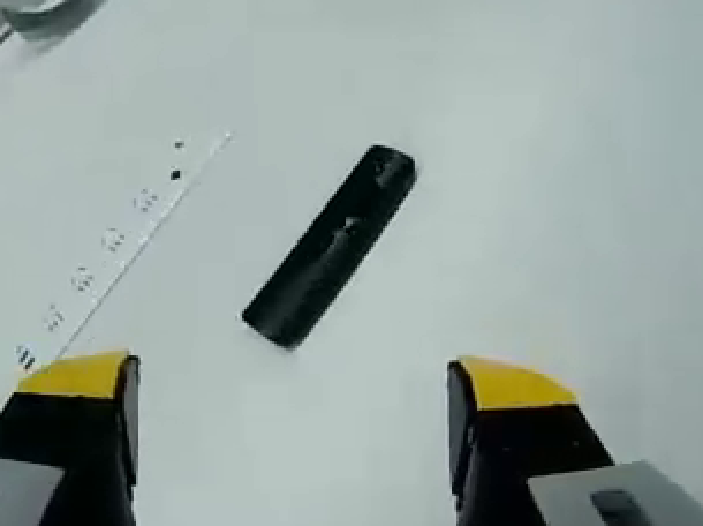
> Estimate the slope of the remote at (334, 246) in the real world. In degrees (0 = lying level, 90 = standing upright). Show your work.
Ends: lower (267, 340); upper (399, 149)
Axis, upper to lower (right, down, forward): x=-0.54, y=0.81, z=-0.23
Up: x=-0.21, y=-0.41, z=-0.89
Result: 1 degree
